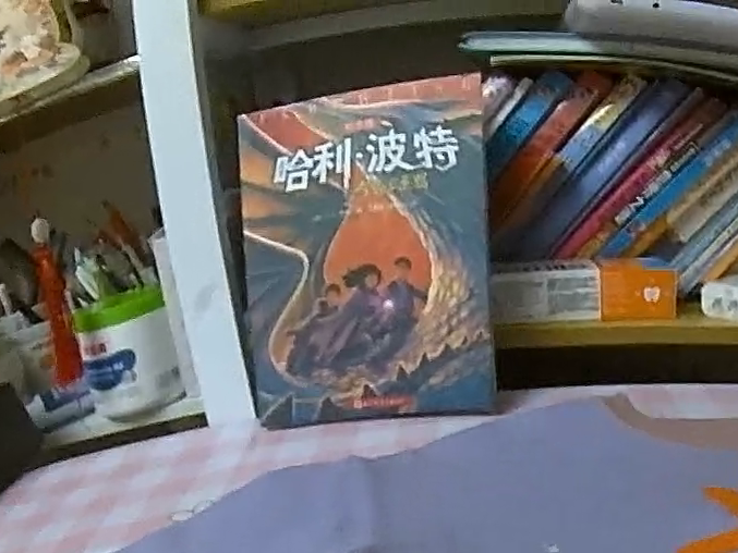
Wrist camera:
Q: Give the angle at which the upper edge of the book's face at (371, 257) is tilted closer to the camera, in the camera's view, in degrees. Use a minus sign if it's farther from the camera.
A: -3
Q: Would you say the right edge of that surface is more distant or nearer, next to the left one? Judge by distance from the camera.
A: nearer
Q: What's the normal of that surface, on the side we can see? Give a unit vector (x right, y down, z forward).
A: (-0.33, -0.02, -0.95)
